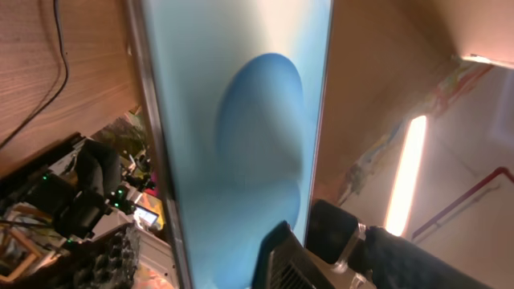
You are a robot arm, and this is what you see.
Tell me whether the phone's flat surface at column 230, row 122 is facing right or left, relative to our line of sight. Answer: Right.
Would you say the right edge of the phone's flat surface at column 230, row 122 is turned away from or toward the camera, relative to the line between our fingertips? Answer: Away from the camera.
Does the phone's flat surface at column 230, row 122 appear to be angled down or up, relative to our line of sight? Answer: Down.
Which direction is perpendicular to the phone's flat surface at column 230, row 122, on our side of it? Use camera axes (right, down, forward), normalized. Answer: x=0.71, y=0.31, z=-0.63
